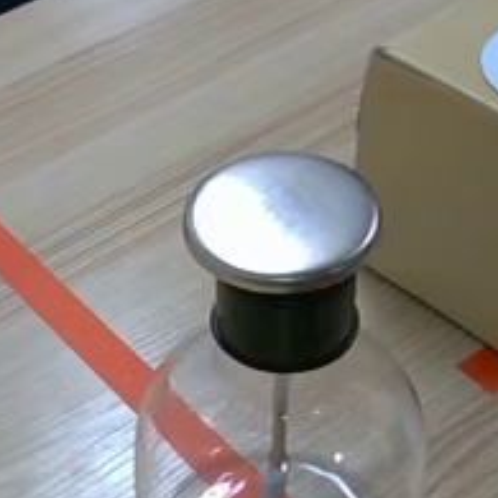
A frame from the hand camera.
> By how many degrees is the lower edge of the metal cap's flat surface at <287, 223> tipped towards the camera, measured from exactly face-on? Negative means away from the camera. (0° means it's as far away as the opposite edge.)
42
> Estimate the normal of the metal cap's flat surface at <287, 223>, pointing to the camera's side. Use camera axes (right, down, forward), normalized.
[-0.02, -0.65, -0.76]
